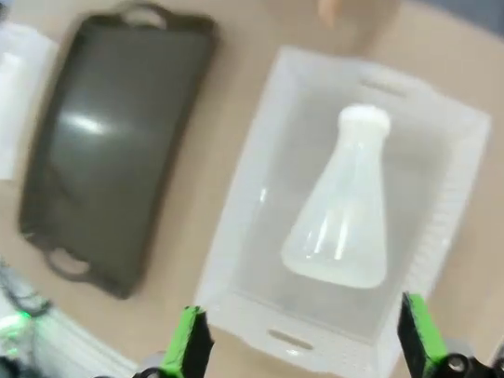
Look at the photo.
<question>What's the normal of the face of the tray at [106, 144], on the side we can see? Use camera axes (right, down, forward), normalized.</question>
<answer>(-0.29, -0.03, -0.96)</answer>
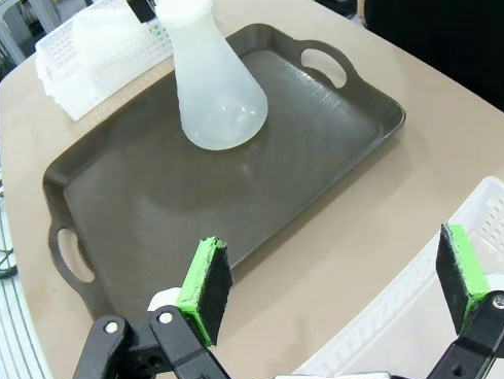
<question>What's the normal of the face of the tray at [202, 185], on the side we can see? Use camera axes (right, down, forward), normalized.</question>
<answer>(-0.23, -0.50, -0.83)</answer>
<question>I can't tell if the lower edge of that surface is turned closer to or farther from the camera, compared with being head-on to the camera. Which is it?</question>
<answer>closer</answer>
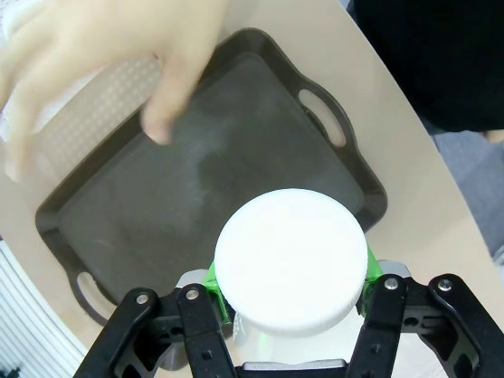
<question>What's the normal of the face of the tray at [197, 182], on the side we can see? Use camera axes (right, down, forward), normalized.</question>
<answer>(0.03, 0.15, -0.99)</answer>
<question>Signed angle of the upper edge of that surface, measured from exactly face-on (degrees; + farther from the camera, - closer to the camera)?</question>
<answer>-7</answer>
